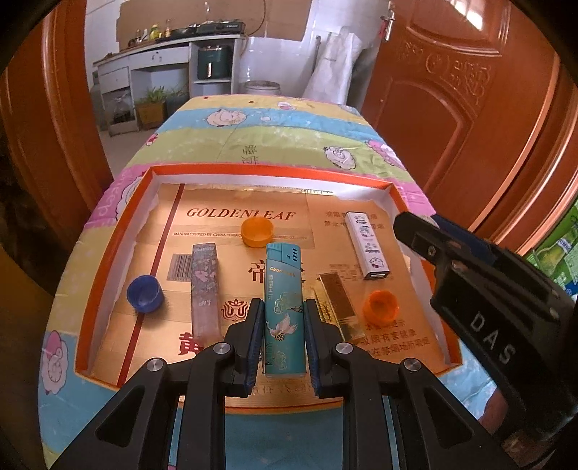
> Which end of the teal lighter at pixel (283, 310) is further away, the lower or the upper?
Upper
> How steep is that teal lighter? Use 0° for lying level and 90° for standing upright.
3°
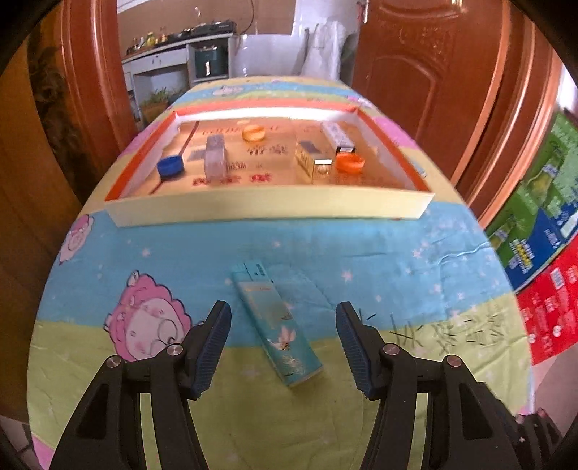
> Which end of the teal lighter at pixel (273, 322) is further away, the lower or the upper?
Upper
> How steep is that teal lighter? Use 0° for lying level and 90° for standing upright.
0°
